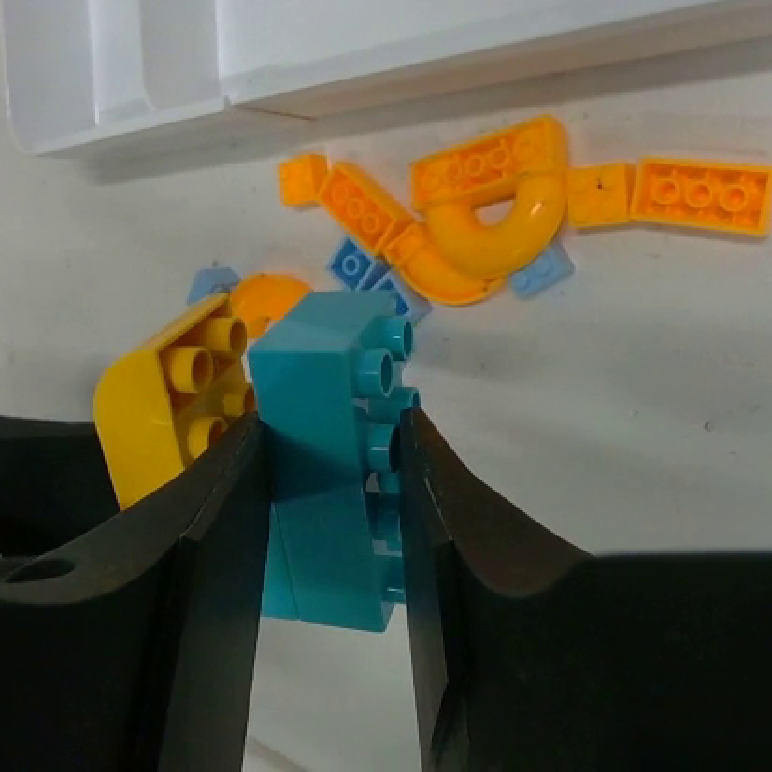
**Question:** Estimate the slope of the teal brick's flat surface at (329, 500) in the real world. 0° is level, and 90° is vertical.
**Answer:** 23 deg

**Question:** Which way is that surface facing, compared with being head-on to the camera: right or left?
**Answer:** left

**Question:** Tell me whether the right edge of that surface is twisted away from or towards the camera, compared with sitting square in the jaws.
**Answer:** towards the camera

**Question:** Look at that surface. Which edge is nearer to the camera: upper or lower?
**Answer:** the upper edge

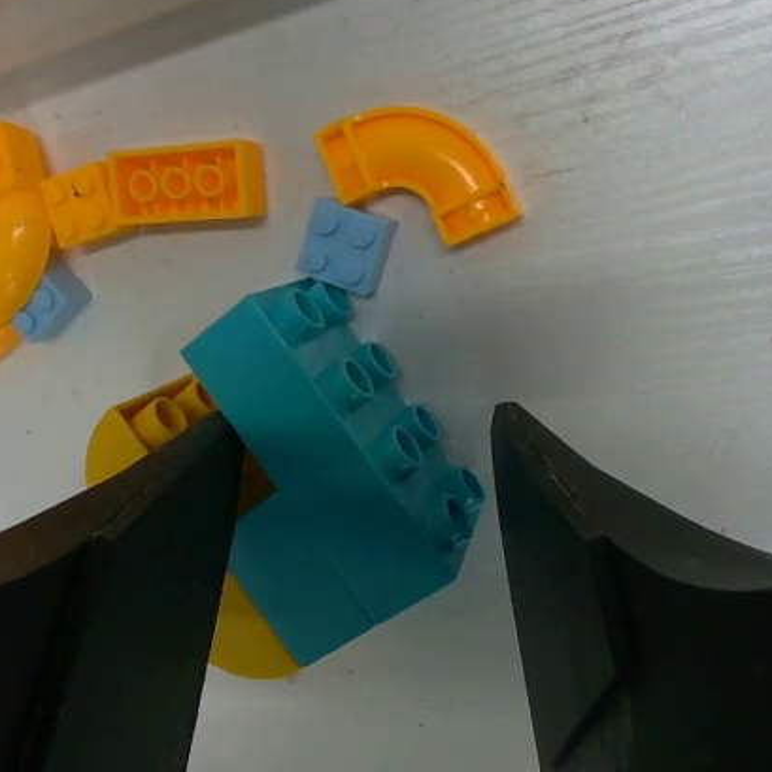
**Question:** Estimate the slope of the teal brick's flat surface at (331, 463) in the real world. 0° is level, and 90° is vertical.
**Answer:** 2 deg

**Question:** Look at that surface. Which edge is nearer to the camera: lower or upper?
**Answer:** the upper edge

